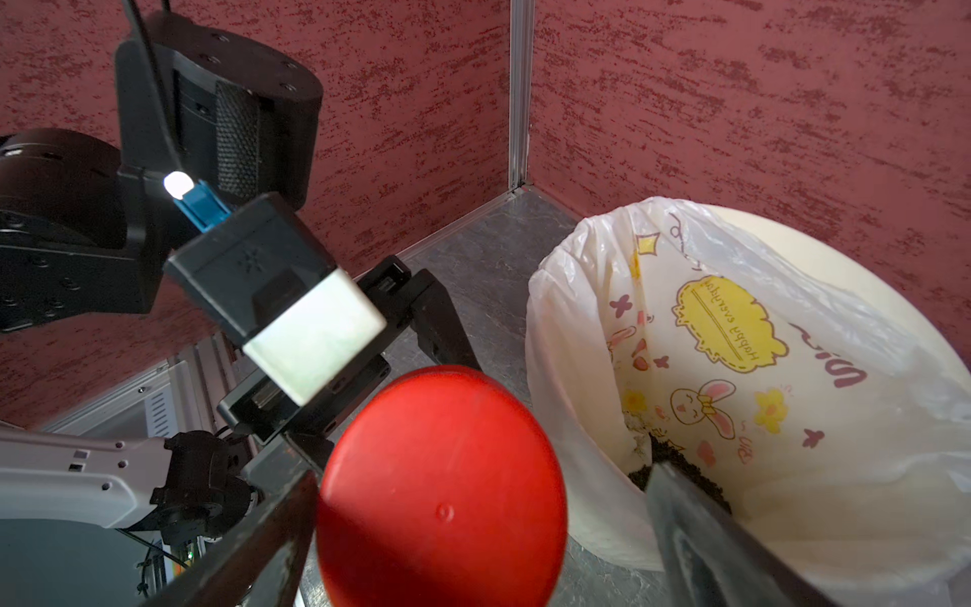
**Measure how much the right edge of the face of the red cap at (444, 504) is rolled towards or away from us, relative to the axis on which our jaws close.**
Away from us by 4°.

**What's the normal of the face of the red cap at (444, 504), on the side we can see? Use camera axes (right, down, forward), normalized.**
(0.09, -0.15, -0.99)

